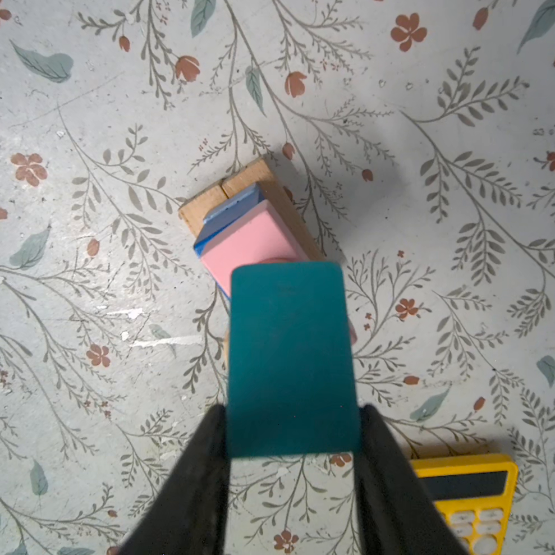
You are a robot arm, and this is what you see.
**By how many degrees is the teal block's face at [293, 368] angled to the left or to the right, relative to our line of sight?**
right by 3 deg

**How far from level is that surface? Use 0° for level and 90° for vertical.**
42 deg

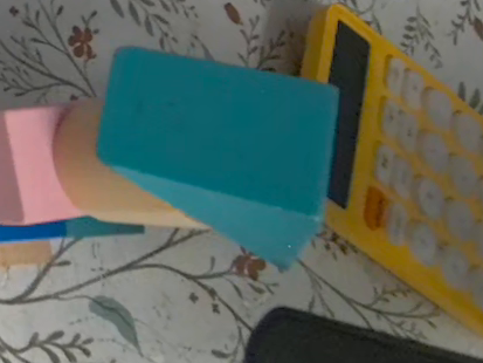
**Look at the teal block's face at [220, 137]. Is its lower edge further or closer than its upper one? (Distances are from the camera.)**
closer

